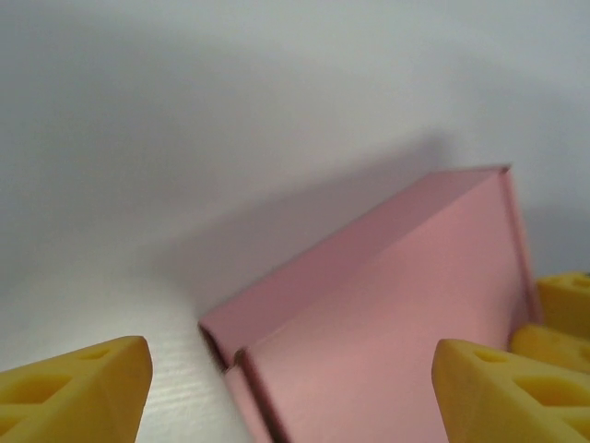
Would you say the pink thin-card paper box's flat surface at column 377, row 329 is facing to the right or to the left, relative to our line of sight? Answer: to the right
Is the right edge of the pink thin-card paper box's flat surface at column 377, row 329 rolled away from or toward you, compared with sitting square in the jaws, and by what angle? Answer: 30 deg away from me
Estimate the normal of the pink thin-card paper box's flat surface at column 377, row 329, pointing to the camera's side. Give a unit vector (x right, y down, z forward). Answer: (0.49, 0.05, -0.87)
